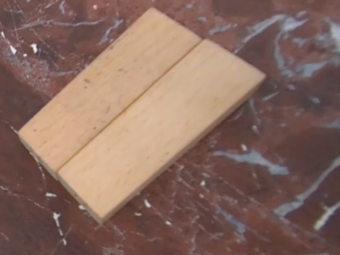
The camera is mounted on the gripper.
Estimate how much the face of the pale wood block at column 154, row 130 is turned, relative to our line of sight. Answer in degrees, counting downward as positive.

-22

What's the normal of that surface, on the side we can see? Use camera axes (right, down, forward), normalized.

[0.15, -0.38, -0.91]

